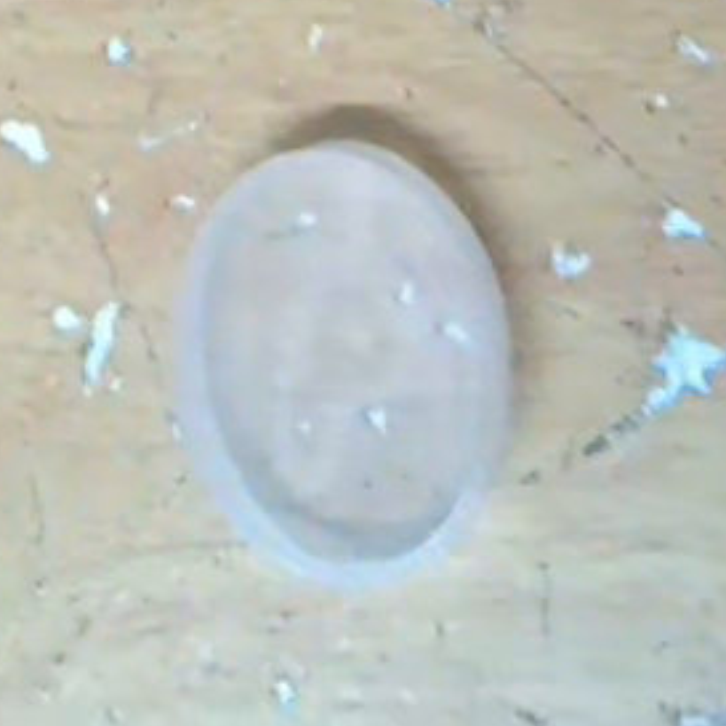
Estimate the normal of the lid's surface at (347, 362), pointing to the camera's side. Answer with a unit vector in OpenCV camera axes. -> (-0.33, 0.10, -0.94)
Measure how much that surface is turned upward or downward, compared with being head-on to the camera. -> 6° downward
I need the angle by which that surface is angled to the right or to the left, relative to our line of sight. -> 20° to the left
